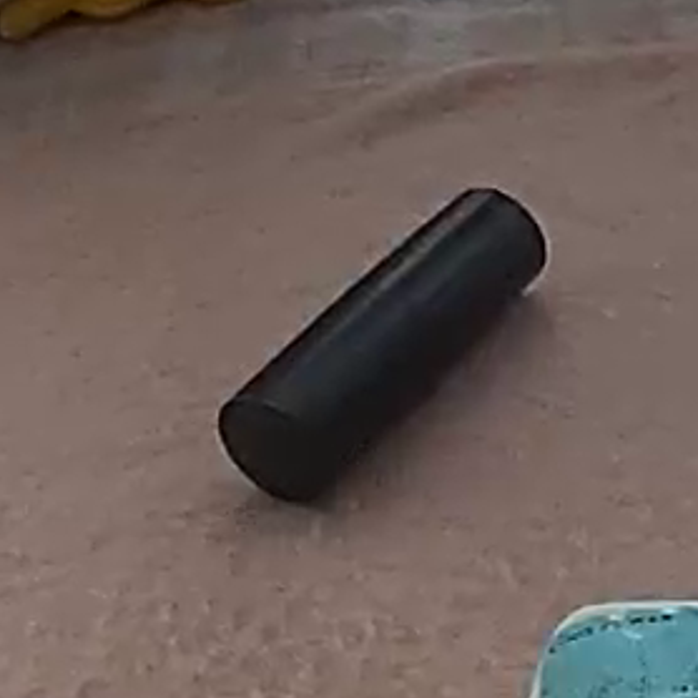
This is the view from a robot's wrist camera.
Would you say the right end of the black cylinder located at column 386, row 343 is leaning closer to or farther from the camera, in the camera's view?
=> Farther from the camera.
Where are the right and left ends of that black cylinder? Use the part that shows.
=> column 528, row 211 and column 249, row 480
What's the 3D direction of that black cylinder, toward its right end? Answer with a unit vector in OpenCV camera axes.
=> x=0.60, y=-0.58, z=0.55
